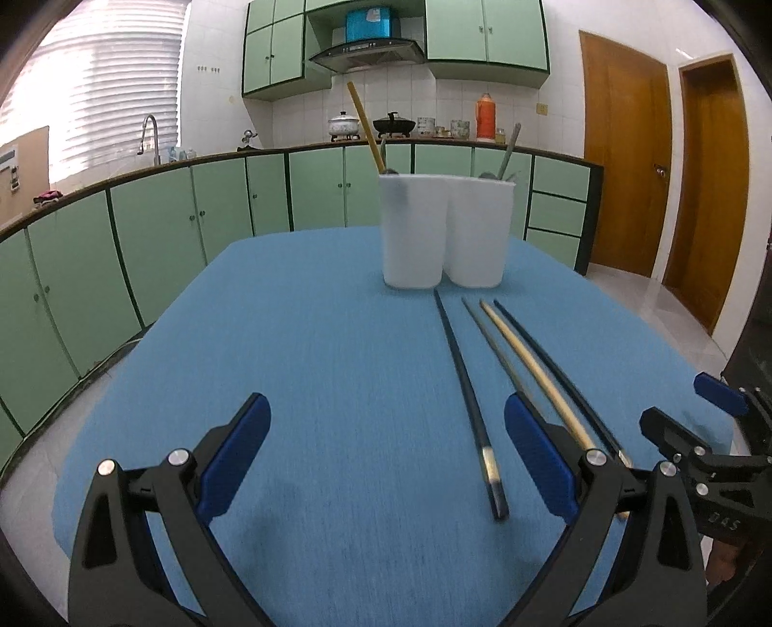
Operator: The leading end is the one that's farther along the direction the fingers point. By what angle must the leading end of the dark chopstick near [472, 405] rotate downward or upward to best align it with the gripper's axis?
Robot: Turn it 15° down.
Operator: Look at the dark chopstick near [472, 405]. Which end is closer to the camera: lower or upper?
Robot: Lower.
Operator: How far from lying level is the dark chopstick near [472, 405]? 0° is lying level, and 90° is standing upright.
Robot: 1°.
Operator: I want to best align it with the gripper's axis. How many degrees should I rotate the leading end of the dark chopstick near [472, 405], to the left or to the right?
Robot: 0°.
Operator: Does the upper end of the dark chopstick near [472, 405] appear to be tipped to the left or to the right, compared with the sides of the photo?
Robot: Left.
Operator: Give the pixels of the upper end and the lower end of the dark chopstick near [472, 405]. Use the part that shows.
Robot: [434, 289] and [502, 521]
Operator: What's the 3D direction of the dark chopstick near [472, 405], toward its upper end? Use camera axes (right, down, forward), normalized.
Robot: x=0.00, y=-0.49, z=0.87
